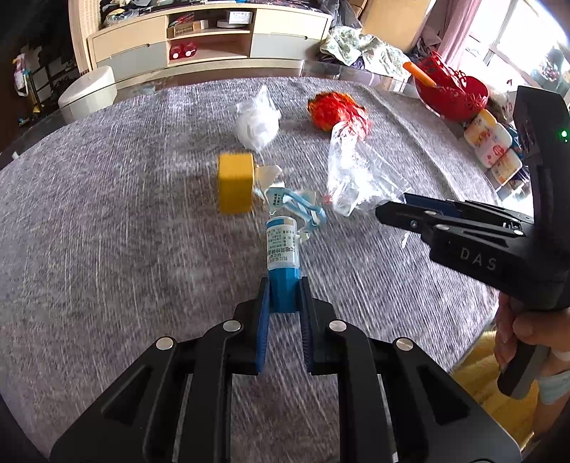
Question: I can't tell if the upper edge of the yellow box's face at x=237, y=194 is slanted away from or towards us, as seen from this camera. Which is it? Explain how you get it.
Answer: Normal (right, down, forward): x=0.13, y=0.88, z=-0.46
Result: Towards us.

